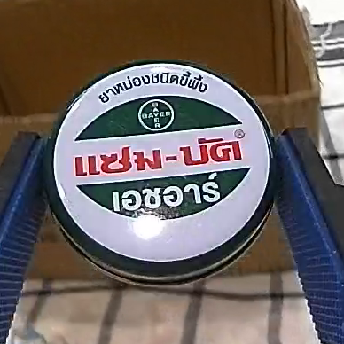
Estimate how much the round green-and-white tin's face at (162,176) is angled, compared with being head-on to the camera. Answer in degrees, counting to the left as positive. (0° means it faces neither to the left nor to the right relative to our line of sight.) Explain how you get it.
Normal (right, down, forward): [0.02, -0.35, -0.94]
Result: 0

